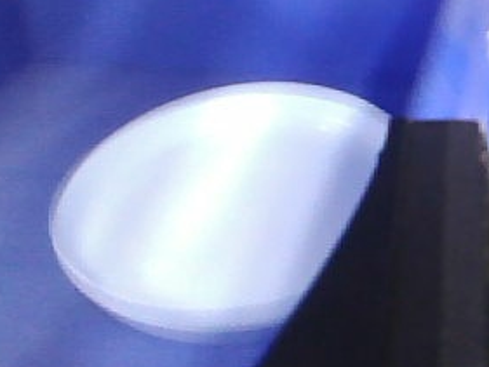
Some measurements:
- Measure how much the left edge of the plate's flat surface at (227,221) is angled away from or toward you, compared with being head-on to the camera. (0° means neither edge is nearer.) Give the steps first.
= Normal (right, down, forward): (-0.05, -0.71, -0.70)
Result: Away by 5 degrees.
